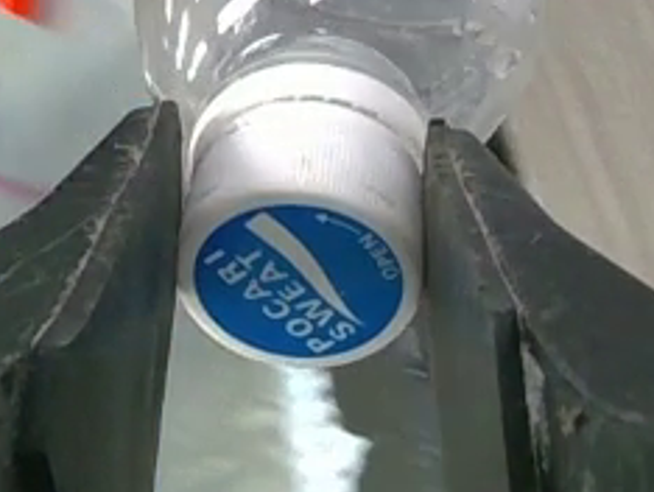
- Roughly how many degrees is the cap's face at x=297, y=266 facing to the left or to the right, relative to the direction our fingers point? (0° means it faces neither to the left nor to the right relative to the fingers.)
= Left by 3 deg.
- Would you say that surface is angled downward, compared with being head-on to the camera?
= Yes.
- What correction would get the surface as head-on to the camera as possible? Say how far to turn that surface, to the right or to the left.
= Turn it right by 5 deg.
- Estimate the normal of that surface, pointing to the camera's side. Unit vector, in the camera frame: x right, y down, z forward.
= (-0.05, 0.64, -0.77)
